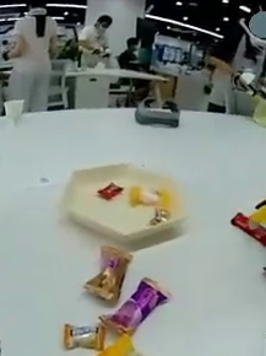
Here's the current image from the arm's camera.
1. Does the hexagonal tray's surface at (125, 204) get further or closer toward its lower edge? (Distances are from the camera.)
Closer
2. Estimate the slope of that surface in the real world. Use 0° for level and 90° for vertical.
7 degrees
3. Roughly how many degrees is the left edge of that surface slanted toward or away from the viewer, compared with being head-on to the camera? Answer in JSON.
{"direction": "none", "degrees": 0}
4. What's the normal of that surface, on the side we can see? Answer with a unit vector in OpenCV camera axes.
[0.02, -0.87, -0.50]
